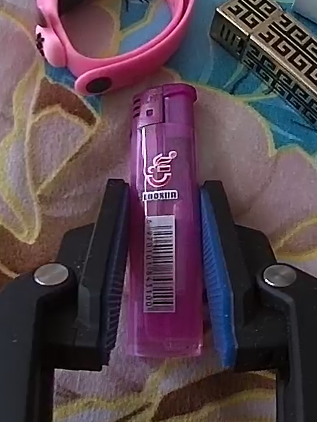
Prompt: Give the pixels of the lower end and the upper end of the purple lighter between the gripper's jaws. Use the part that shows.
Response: (162, 357) and (163, 83)

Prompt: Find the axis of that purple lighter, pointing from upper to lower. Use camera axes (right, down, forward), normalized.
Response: [0.00, 0.97, -0.24]

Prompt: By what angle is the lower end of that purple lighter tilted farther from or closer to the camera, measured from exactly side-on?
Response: Closer by 14°.

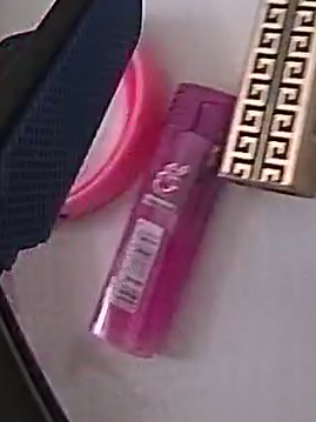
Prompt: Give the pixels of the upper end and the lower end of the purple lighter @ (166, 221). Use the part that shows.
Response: (210, 86) and (125, 353)

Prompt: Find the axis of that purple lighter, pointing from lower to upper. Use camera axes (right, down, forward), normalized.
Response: [0.32, -0.95, -0.06]

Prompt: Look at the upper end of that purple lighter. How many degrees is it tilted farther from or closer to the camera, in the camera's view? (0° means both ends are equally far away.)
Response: Closer by 4°.

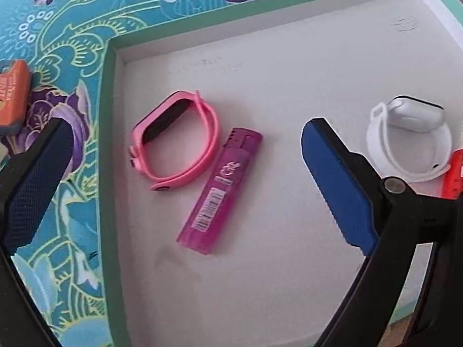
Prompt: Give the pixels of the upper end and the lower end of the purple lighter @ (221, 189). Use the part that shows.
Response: (248, 128) and (191, 249)

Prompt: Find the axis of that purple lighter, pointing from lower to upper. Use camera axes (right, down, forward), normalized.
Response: [0.38, -0.90, 0.23]

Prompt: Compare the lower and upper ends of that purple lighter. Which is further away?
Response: Upper.

